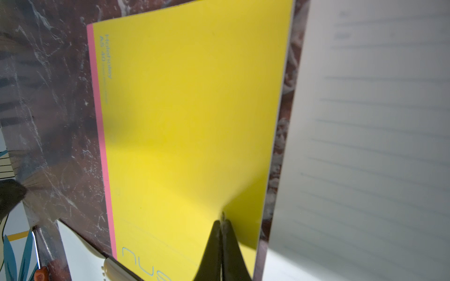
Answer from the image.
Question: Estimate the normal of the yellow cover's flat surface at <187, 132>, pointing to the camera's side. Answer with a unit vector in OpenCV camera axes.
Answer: [-0.44, 0.21, -0.87]

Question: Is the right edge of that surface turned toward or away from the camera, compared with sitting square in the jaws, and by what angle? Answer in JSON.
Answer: {"direction": "toward", "degrees": 27}

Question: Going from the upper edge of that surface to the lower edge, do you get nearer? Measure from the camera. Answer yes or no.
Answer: No

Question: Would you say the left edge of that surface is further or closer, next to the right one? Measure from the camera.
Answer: Further

